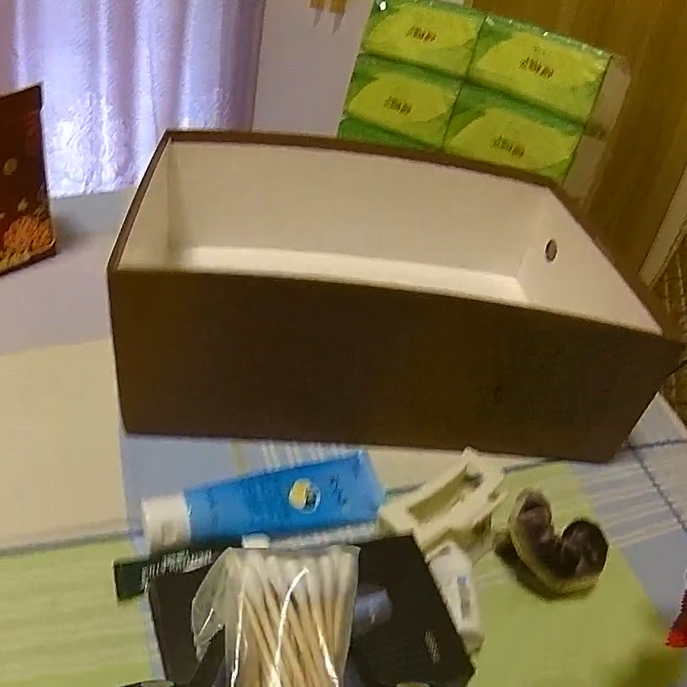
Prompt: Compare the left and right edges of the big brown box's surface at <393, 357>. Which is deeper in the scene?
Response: The right edge

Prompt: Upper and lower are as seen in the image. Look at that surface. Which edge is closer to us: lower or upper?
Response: The upper edge

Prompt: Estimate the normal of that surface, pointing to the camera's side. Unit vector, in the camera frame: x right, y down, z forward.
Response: x=0.09, y=0.62, z=-0.78

